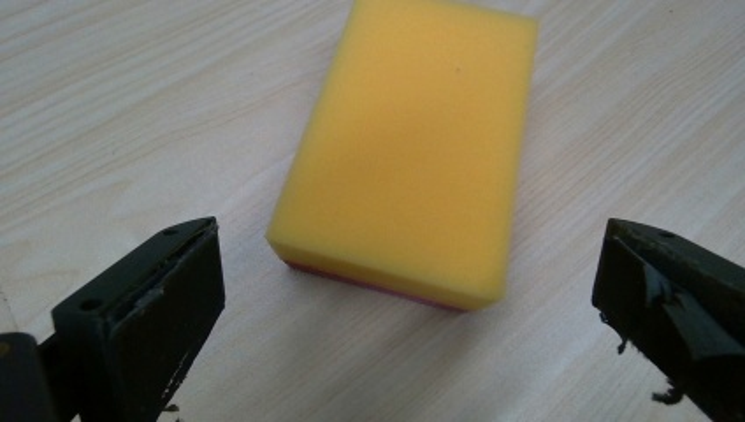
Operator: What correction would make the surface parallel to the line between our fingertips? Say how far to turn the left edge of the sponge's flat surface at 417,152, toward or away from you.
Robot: Turn it 1° away from me
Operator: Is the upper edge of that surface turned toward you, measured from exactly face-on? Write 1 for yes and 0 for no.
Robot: 0
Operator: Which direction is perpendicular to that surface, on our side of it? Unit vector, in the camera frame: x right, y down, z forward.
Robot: x=0.02, y=-0.36, z=-0.93
